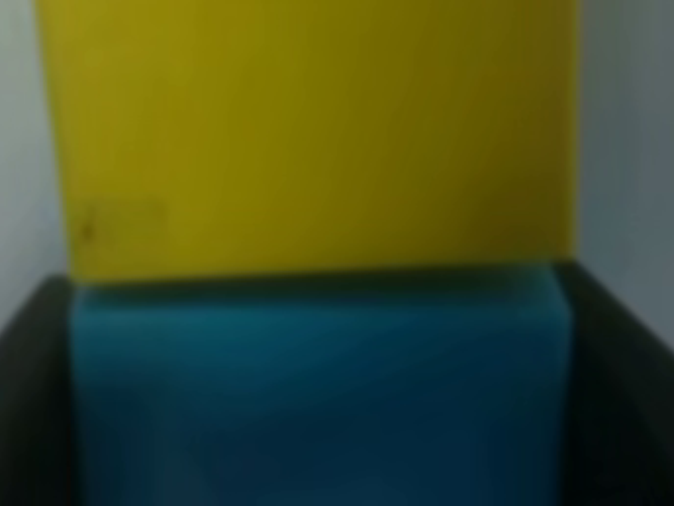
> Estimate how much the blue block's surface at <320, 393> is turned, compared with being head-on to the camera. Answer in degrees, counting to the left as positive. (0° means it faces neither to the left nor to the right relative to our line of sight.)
-3
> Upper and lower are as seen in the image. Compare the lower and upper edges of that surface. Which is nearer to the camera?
upper
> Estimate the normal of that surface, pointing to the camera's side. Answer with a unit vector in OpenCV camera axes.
x=0.06, y=0.47, z=-0.88
